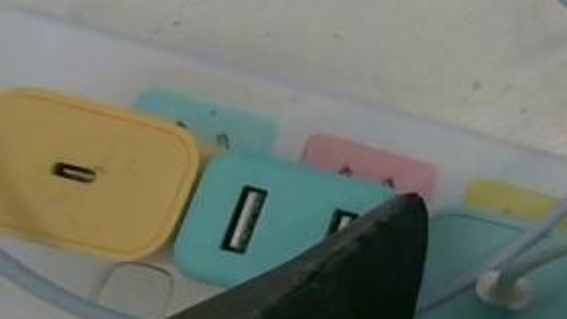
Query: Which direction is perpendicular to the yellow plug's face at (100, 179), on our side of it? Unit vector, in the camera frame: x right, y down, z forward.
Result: (-0.27, -0.19, -0.94)
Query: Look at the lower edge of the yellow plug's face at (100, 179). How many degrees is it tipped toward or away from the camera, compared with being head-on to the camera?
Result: 11° toward
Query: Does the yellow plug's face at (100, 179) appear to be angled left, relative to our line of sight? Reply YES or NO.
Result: YES
